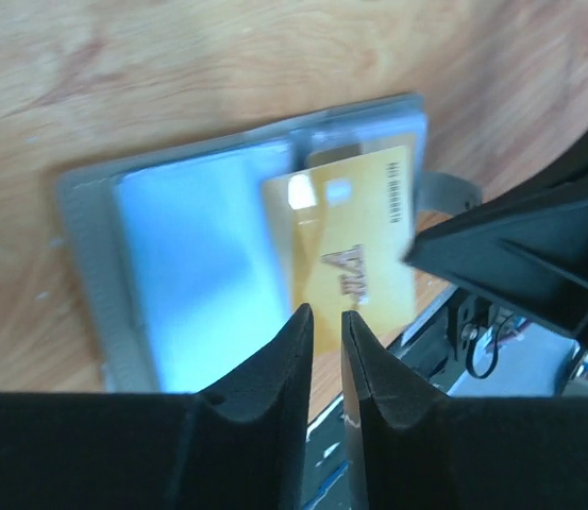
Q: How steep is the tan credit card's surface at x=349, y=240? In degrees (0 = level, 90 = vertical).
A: 19 degrees
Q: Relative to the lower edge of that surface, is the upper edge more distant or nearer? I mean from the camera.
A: nearer
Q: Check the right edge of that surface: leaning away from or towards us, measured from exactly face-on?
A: away
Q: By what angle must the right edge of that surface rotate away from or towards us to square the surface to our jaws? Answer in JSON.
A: {"turn": "towards", "degrees": 27}
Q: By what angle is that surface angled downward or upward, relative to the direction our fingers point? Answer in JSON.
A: {"direction": "up", "degrees": 23}
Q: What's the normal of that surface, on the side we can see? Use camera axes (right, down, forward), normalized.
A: (0.37, 0.40, -0.84)
